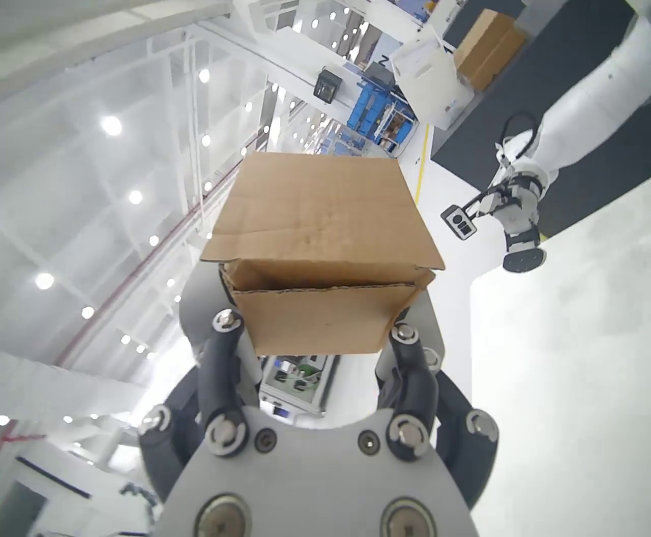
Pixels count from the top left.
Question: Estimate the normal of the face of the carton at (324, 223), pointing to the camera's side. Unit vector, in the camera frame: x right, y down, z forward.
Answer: (0.07, -0.63, -0.77)

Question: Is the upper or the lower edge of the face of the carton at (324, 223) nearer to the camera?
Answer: the lower edge

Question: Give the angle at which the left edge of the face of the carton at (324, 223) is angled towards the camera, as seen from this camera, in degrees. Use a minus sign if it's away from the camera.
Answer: 5

